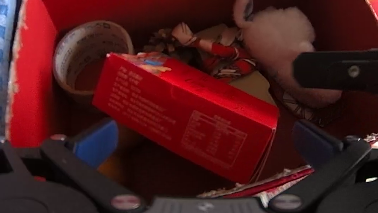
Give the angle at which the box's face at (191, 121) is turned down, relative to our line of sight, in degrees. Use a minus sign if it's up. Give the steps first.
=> Normal (right, down, forward): (-0.34, 0.10, -0.94)
Result: 9
